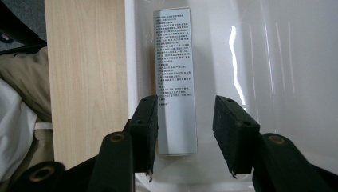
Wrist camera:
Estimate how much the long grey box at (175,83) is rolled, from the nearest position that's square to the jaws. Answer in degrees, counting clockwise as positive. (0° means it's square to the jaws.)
-4
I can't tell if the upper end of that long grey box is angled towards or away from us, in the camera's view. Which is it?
Away from us
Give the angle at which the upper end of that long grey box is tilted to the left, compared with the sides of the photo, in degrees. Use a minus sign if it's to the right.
3
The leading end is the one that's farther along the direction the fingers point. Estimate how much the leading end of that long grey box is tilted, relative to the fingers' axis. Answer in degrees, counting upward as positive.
68
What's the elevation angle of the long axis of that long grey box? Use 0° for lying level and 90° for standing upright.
1 degree
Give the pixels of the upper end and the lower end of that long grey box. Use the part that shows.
(171,8) and (179,154)
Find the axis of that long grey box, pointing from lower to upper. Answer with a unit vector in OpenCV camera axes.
[-0.05, -1.00, 0.08]
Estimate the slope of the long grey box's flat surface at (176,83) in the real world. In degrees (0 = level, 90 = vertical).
1 degree
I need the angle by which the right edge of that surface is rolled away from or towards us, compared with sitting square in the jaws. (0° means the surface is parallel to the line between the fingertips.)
Towards us by 4 degrees
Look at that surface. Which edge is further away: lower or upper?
The upper edge
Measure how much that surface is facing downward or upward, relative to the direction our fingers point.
Upward by 22 degrees
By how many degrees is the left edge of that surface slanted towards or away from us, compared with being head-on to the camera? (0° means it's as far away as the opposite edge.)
Away from us by 1 degree
